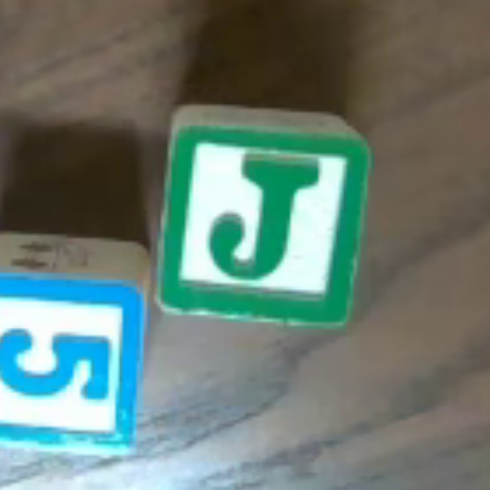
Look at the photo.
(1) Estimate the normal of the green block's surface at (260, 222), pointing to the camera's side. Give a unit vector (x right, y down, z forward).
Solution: x=0.04, y=0.22, z=-0.97
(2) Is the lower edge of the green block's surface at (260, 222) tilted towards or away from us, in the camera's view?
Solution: Away from us
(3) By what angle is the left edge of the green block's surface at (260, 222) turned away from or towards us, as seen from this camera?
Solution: 3 degrees towards us
